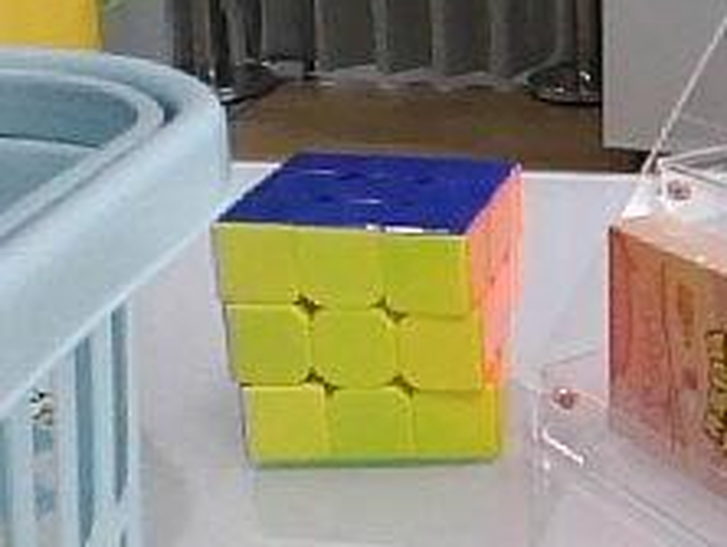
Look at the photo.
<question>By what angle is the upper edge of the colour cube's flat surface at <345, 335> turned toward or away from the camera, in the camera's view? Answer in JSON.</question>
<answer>{"direction": "toward", "degrees": 23}</answer>
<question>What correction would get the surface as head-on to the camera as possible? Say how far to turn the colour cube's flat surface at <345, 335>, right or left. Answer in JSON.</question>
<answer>{"turn": "right", "degrees": 13}</answer>
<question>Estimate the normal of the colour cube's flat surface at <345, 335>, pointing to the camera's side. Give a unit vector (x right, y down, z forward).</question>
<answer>[-0.21, 0.34, -0.92]</answer>
